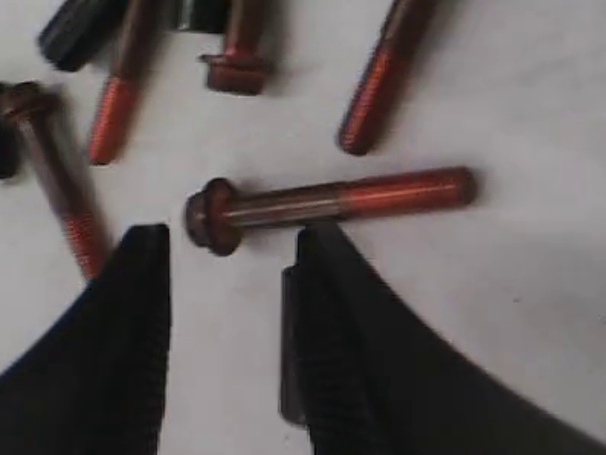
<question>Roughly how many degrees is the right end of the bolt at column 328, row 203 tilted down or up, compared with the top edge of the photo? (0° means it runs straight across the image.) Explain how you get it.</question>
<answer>Ends: right column 479, row 185; left column 183, row 220
Result: 7 degrees up</answer>
